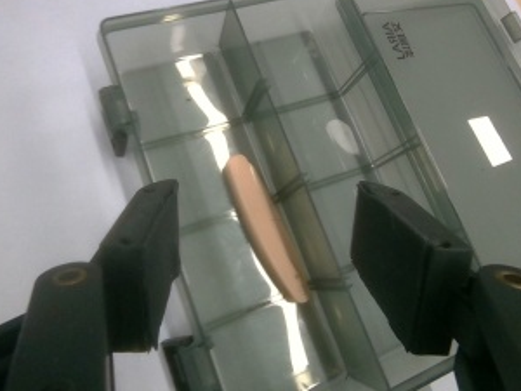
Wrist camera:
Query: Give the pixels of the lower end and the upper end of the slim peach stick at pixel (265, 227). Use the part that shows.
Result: (304, 302) and (228, 157)
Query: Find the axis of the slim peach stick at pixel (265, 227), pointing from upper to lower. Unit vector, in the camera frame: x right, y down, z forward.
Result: x=0.46, y=0.88, z=-0.08
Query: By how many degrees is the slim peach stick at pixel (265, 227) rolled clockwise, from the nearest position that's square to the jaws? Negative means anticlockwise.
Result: -30
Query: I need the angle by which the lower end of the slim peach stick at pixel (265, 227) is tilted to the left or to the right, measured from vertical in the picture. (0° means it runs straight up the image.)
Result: to the right by 28 deg
